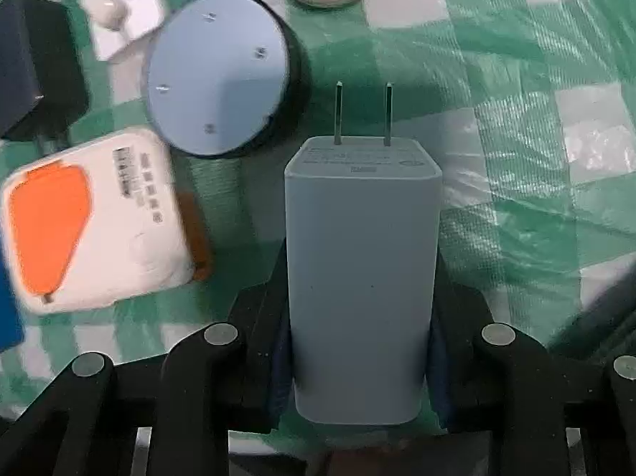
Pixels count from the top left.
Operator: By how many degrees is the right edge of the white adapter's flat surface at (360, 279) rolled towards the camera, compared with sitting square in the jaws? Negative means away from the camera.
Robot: 1
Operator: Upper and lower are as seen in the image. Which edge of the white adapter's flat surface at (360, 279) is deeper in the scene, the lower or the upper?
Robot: the lower edge
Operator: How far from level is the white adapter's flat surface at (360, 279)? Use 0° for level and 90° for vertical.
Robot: 8 degrees
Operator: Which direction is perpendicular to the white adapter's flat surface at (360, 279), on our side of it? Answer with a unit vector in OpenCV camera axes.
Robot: x=-0.10, y=0.31, z=-0.95
